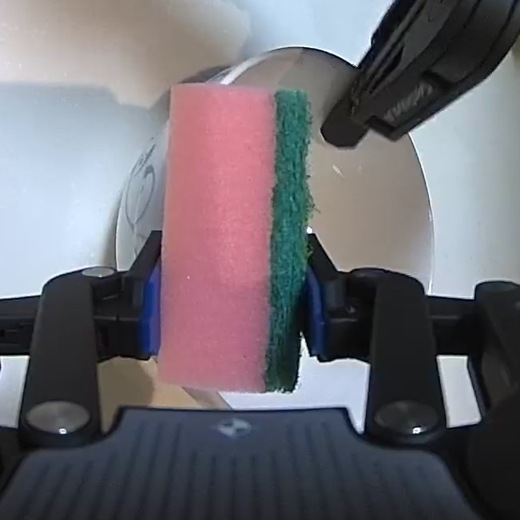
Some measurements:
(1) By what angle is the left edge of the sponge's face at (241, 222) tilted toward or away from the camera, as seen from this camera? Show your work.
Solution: Normal (right, down, forward): [-0.04, 0.12, -0.99]
Result: 4° away
